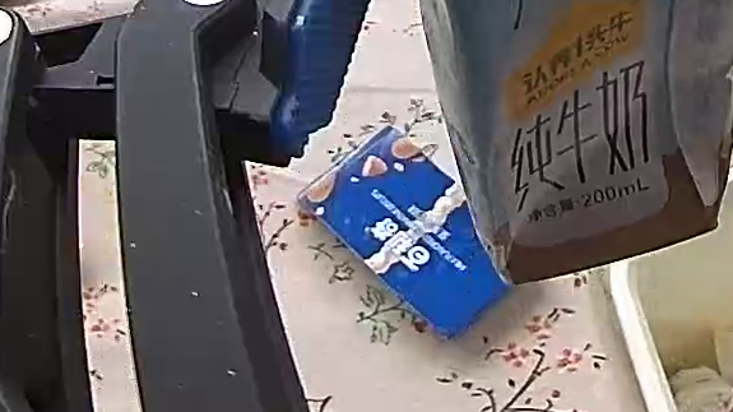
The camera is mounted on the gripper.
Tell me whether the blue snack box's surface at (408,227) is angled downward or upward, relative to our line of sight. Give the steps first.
Normal (right, down, forward): (-0.29, -0.41, -0.87)
Result: Up.

